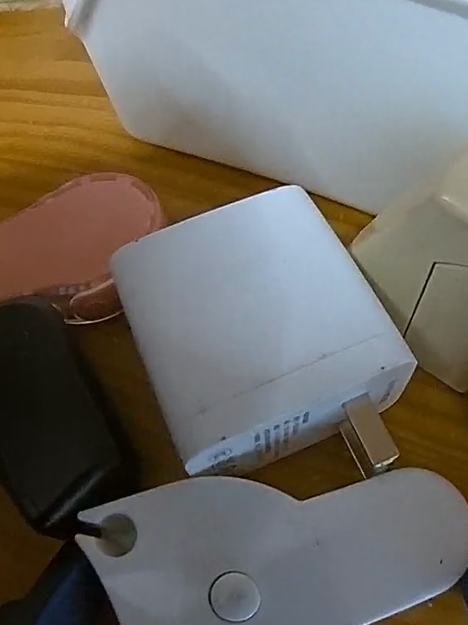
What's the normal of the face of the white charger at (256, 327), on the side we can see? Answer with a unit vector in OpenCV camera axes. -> [-0.10, -0.50, -0.86]
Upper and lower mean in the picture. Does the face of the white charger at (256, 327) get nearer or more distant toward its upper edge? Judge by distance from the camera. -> more distant
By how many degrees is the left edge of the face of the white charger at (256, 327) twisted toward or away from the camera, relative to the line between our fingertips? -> away from the camera by 1°
